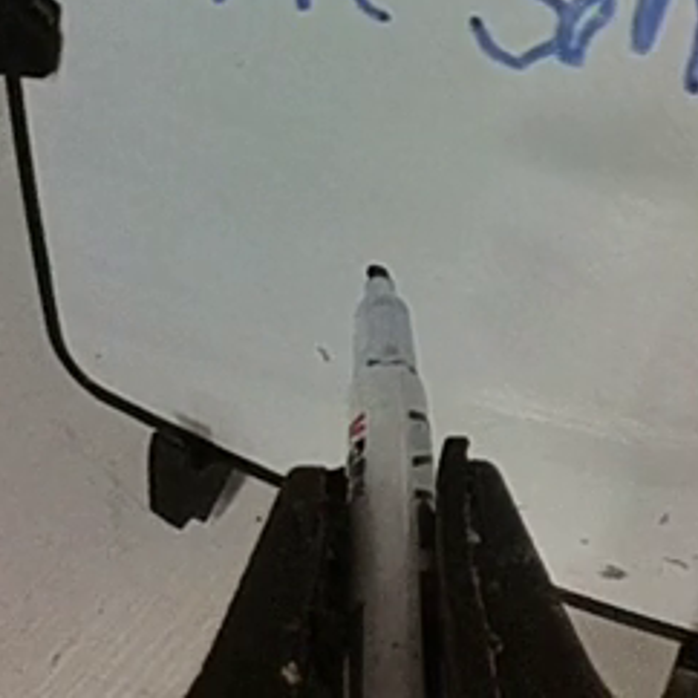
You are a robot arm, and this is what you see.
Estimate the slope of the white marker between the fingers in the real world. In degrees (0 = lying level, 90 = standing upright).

39°.

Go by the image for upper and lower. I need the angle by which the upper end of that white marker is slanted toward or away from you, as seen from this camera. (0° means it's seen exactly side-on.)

56° away.

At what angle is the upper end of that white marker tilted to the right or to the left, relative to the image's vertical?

1° left.

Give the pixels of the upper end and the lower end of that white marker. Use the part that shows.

(386,266) and (391,697)

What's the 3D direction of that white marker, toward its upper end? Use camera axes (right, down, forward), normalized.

[0.03, -0.49, 0.87]

